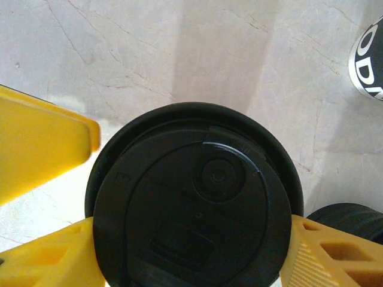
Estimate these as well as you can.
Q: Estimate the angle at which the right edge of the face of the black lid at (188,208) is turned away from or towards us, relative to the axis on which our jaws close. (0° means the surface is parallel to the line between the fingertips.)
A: 0 degrees
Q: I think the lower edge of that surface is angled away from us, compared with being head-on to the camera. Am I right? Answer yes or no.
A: yes
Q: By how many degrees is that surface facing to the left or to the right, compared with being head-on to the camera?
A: 0 degrees
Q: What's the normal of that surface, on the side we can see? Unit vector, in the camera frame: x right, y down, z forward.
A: [0.00, 0.07, -1.00]
